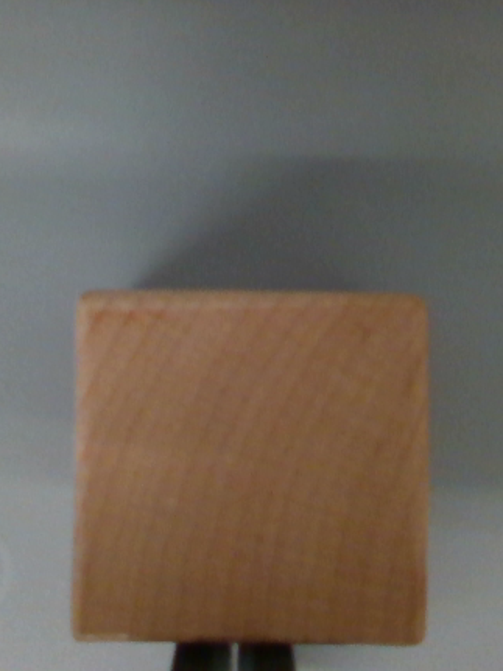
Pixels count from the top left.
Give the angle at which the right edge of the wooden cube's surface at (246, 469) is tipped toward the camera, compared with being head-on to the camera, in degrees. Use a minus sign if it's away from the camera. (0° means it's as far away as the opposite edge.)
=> 2
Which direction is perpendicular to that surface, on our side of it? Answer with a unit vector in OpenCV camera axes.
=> (-0.02, 0.06, -1.00)
